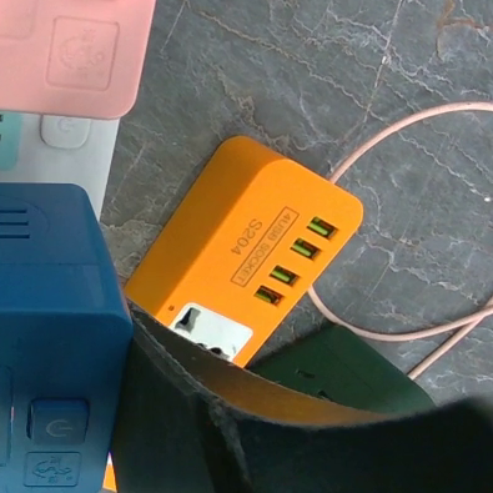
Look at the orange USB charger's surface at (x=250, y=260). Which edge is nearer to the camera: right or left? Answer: The left edge.
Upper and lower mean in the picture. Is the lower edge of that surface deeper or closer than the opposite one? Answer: Deeper.
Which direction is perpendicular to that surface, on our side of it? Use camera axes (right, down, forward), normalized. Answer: x=0.46, y=0.43, z=-0.78
